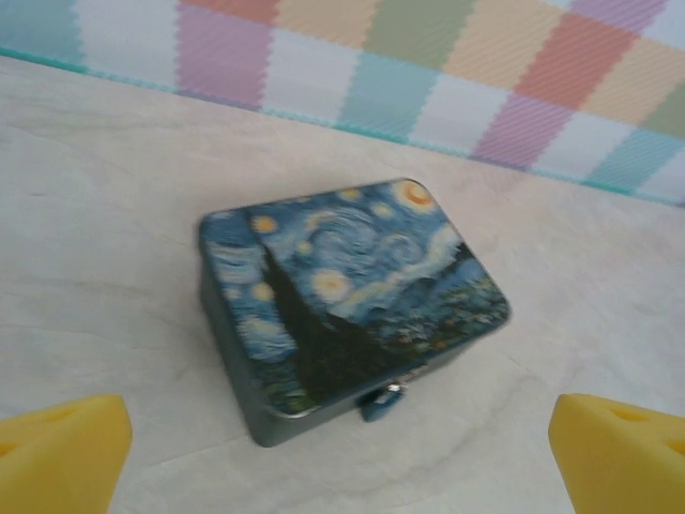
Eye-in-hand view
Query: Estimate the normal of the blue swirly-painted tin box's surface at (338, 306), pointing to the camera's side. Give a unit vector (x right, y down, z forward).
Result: (0.29, -0.57, -0.77)
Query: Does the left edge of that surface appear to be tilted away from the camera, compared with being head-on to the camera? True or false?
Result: false
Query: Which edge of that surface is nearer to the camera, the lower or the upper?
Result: lower
